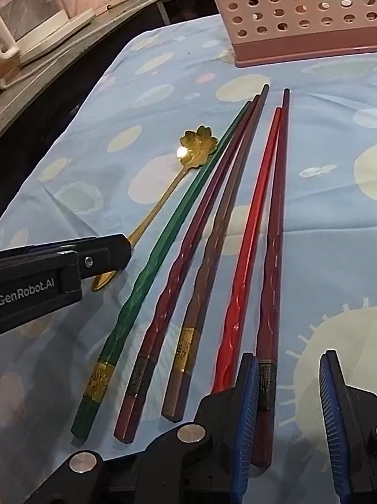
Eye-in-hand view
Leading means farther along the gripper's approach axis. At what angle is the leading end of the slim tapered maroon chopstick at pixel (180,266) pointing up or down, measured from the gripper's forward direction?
45 degrees up

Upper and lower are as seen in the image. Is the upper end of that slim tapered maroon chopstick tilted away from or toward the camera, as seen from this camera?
away from the camera

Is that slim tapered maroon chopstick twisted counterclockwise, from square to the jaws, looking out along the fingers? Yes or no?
no

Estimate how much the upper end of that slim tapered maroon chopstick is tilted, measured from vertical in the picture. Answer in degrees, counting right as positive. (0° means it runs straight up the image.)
21

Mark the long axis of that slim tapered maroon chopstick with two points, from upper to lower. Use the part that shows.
(257,96) and (122,441)

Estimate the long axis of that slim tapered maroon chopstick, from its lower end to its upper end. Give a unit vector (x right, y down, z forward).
(0.33, -0.82, 0.47)

